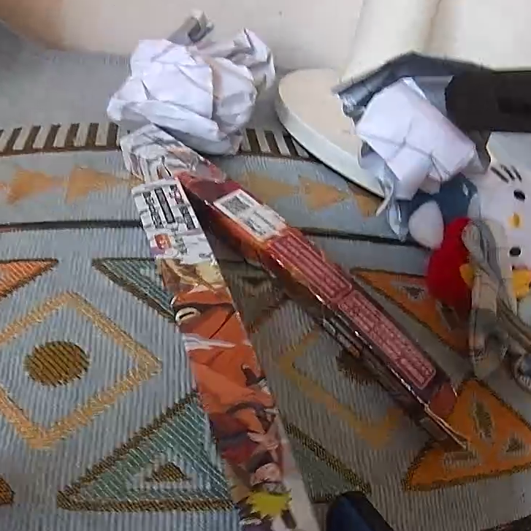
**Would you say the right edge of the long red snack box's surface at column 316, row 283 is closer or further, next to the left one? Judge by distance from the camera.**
further

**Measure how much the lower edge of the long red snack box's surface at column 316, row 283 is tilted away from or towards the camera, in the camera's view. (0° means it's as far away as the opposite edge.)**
40 degrees towards the camera

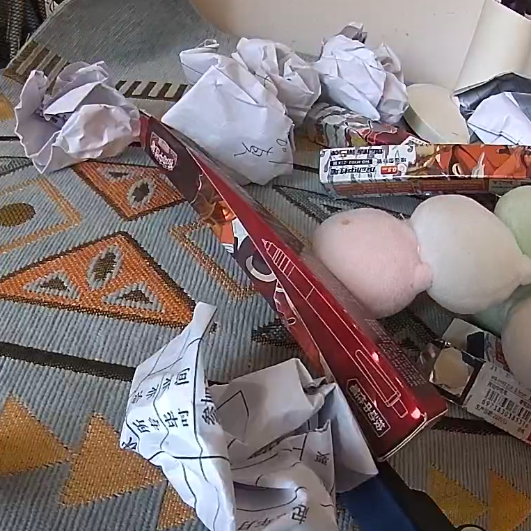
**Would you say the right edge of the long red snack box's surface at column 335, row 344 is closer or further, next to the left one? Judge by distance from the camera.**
closer

